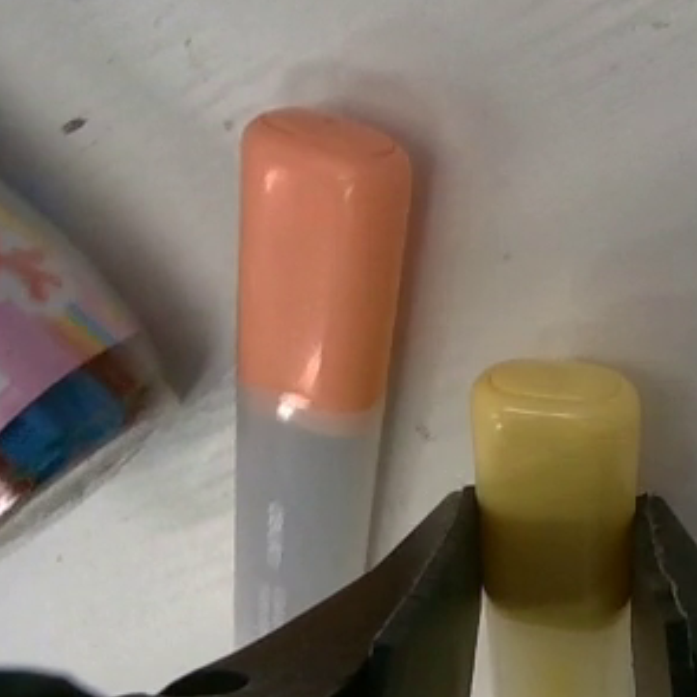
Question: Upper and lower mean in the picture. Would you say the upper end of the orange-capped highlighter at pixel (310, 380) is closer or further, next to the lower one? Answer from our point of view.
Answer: closer

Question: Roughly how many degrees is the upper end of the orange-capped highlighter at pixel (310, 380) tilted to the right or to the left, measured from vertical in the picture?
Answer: right by 4°

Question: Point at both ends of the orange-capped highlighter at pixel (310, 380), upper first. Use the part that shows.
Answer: (330, 113) and (291, 646)

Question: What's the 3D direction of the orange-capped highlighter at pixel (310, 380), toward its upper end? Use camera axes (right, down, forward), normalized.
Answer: x=0.09, y=-0.83, z=-0.55

